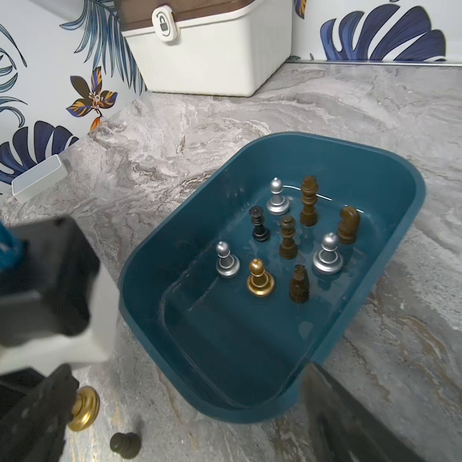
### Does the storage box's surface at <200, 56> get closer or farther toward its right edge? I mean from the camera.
Closer

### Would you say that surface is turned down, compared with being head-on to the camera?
Yep

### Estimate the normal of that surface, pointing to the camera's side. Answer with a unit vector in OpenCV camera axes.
[-0.48, 0.76, -0.44]

